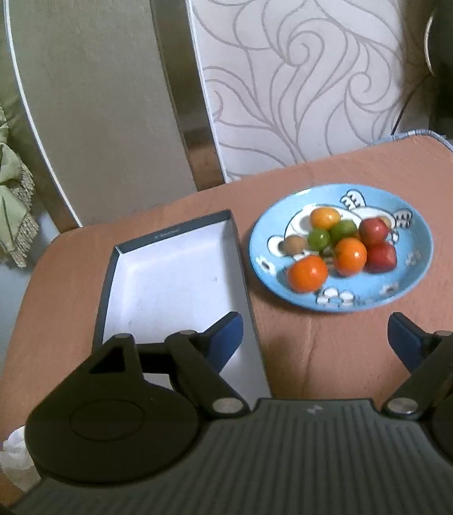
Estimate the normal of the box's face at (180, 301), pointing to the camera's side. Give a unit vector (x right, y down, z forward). (-0.29, -0.68, -0.68)
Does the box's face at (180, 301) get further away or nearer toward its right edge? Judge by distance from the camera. nearer
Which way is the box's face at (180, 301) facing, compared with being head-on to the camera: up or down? up
